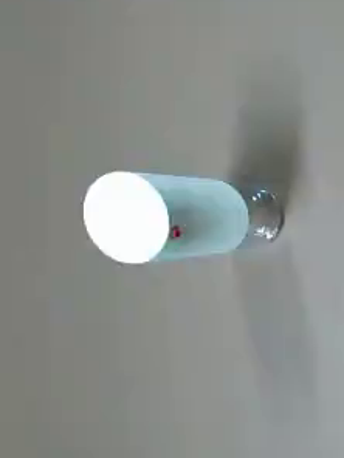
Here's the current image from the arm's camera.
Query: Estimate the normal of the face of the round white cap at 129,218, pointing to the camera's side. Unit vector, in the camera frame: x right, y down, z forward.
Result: [-0.47, 0.04, -0.88]
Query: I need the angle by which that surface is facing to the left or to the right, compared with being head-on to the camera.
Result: 31 deg left
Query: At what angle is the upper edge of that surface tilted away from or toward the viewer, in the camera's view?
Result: 2 deg toward
